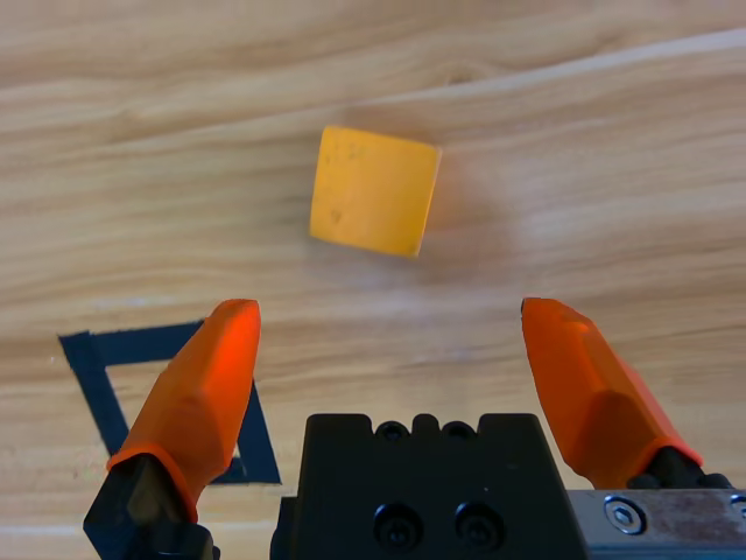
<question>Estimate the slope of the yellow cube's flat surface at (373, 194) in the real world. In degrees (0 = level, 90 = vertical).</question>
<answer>1°.</answer>
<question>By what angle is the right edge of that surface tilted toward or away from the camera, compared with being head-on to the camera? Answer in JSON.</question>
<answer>{"direction": "toward", "degrees": 6}</answer>
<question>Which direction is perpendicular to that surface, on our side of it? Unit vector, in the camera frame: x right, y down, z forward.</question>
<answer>(-0.11, 0.31, -0.94)</answer>
